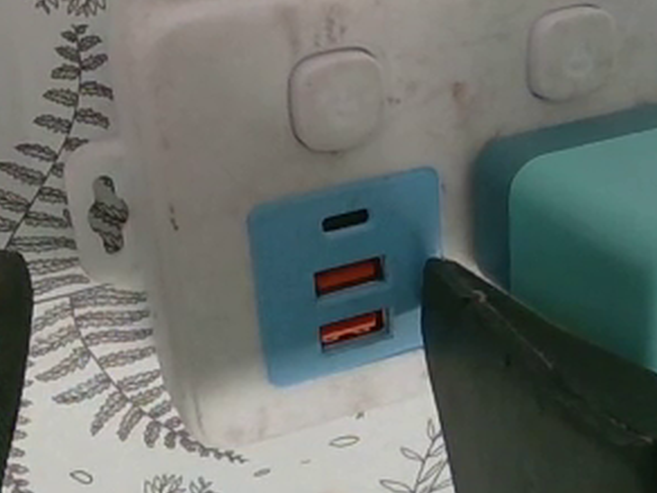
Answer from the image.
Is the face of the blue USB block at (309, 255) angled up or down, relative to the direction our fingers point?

Up.

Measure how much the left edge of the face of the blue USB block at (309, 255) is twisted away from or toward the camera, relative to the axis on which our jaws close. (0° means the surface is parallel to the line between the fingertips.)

Toward by 15°.

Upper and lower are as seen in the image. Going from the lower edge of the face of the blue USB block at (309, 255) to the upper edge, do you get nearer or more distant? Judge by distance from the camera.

Nearer.

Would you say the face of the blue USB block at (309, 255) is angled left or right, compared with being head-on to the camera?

Right.

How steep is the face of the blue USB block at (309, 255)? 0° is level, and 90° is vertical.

2°.

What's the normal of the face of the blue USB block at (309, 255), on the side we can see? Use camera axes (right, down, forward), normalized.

[0.36, 0.36, -0.86]

